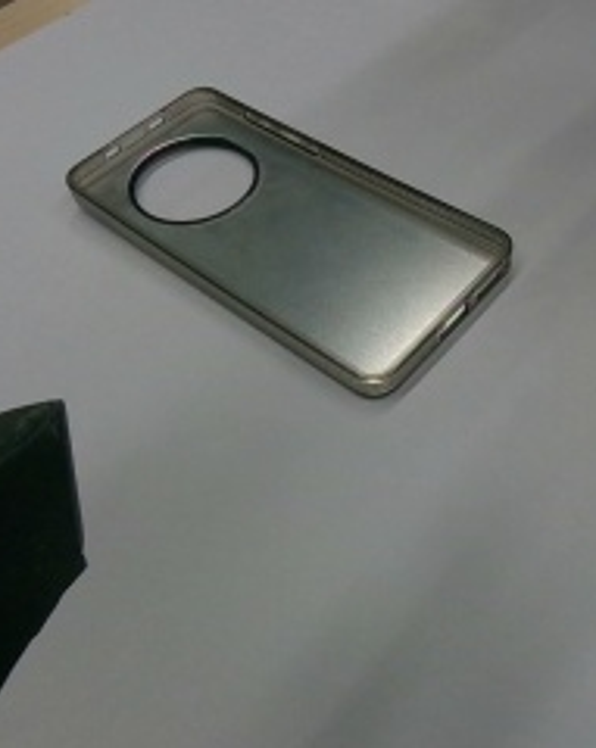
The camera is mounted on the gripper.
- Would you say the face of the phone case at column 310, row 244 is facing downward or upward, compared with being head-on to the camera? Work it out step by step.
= Normal (right, down, forward): x=-0.13, y=-0.58, z=-0.80
Result: up
